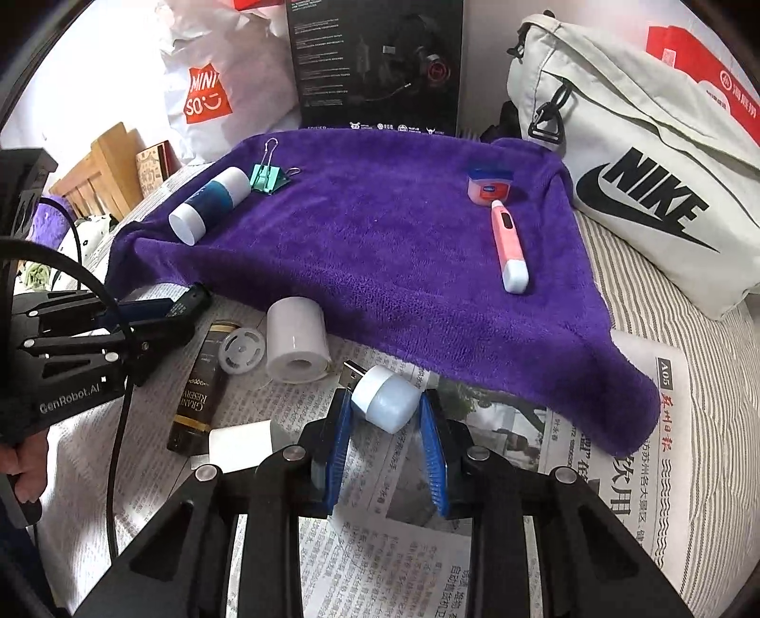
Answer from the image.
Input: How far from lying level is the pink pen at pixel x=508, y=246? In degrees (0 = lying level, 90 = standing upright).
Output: 3 degrees
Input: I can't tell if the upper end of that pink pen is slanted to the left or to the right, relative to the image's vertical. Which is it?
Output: to the left
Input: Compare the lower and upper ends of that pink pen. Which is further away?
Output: the upper end
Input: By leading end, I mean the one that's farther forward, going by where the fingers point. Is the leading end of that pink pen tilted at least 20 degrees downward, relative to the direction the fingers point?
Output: no
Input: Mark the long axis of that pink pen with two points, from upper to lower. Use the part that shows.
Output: x=496, y=200 and x=518, y=294
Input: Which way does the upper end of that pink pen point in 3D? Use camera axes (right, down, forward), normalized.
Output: x=0.14, y=-0.81, z=0.58
